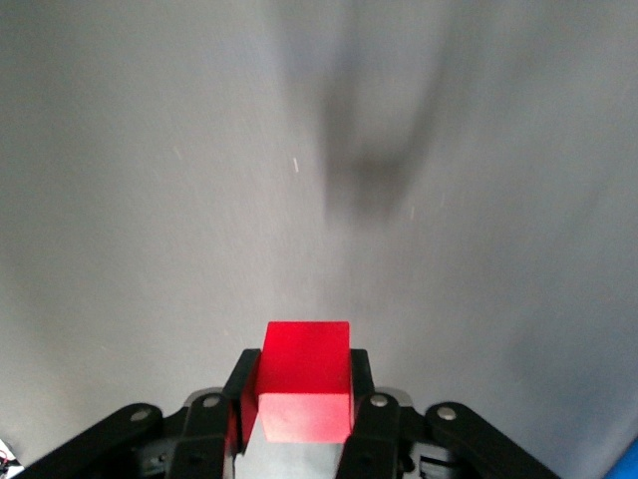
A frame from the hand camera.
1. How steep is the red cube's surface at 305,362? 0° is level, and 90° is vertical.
89 degrees
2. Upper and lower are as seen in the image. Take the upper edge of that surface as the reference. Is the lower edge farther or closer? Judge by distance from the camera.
closer
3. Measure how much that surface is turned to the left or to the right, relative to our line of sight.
4 degrees left
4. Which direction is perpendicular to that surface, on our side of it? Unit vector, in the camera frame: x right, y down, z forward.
x=-0.04, y=-0.82, z=-0.57
